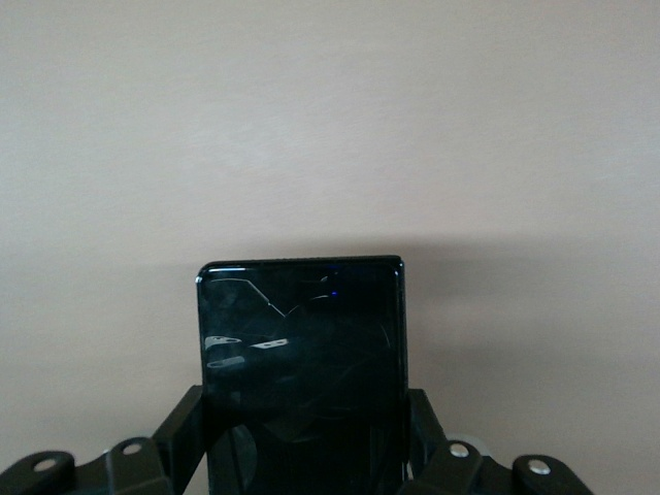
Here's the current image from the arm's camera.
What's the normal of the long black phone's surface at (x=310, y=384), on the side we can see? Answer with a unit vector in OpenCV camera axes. x=-0.03, y=0.03, z=-1.00
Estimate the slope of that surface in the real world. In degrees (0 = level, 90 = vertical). 4 degrees
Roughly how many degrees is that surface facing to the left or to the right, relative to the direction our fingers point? 1 degree left
